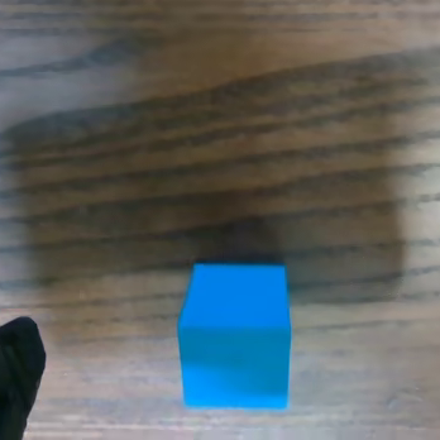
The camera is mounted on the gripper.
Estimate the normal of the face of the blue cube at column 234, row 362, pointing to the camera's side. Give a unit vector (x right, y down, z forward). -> [-0.11, 0.38, -0.92]
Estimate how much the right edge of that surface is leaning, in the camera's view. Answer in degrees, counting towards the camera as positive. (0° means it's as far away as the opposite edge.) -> 6
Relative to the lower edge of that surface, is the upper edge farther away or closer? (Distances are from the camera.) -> Closer
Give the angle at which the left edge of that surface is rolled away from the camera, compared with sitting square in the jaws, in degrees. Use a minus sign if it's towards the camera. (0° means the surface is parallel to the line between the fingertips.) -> 2
